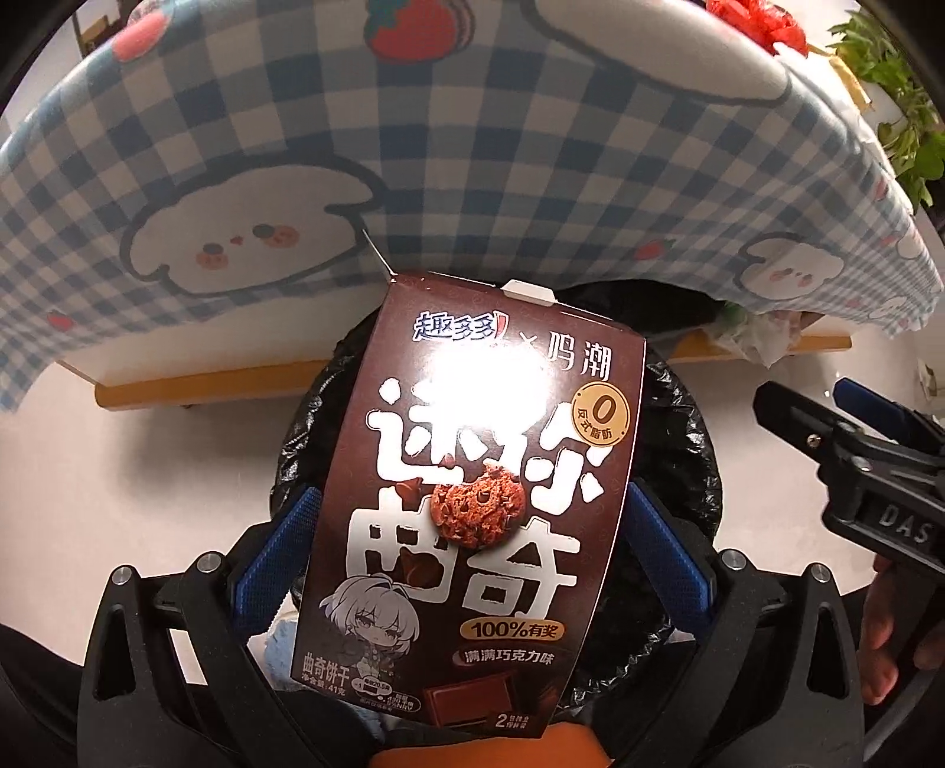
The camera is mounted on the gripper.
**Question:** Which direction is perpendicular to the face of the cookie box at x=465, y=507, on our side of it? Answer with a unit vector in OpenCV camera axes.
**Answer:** [0.04, -0.29, -0.95]

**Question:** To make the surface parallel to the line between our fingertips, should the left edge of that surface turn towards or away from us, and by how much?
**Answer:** turn it 1° away from us

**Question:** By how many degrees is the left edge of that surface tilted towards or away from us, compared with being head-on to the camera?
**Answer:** 1° towards

